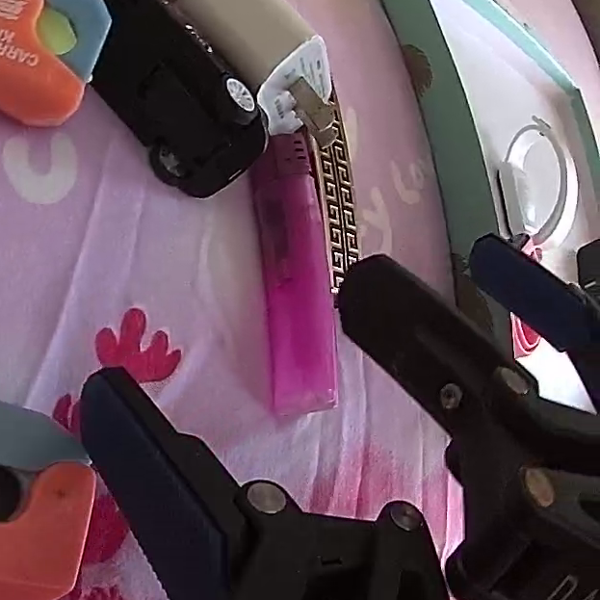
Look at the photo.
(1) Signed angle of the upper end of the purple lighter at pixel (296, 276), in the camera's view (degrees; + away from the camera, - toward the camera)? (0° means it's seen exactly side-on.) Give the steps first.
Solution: Ends: upper (275, 138); lower (302, 416)
Axis, lower to upper (right, down, forward): x=-0.11, y=-0.97, z=0.21
Result: 15
